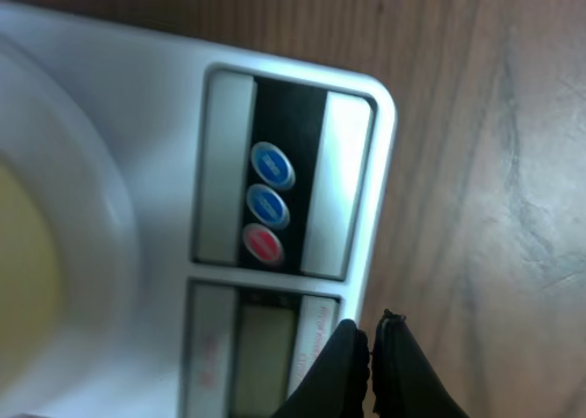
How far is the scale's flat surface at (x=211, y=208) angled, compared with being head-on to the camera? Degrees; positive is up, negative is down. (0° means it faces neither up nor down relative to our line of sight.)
-14
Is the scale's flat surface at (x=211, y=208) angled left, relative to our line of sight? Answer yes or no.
yes
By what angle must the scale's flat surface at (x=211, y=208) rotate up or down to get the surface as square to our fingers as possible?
turn it 13 deg down
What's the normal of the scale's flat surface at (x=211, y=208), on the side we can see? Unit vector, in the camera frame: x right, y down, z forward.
x=-0.12, y=0.23, z=-0.97
